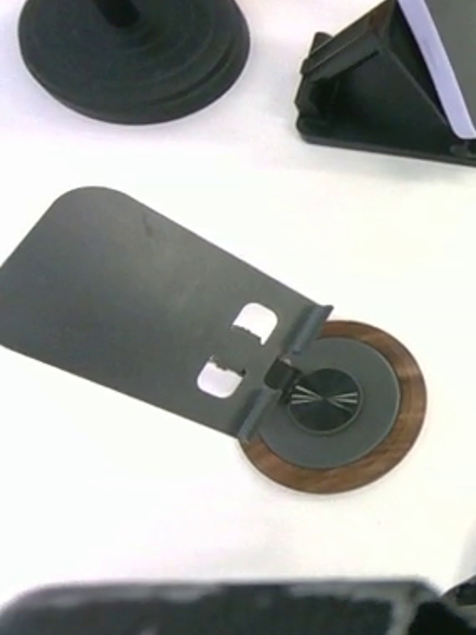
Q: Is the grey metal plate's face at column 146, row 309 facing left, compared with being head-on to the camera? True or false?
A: False.
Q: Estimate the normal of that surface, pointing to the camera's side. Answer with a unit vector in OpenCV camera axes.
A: x=0.32, y=0.05, z=-0.95
